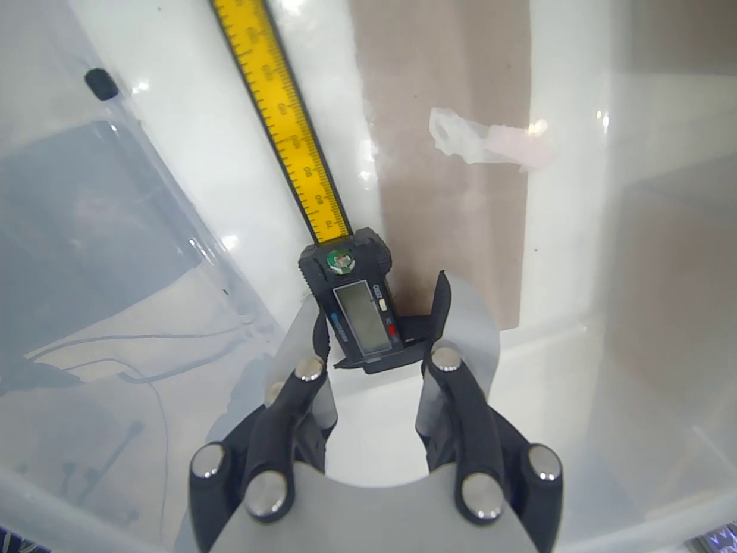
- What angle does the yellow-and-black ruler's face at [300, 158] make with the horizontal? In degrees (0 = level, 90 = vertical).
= 5°
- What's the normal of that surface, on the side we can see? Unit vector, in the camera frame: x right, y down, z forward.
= (0.13, 0.43, -0.89)
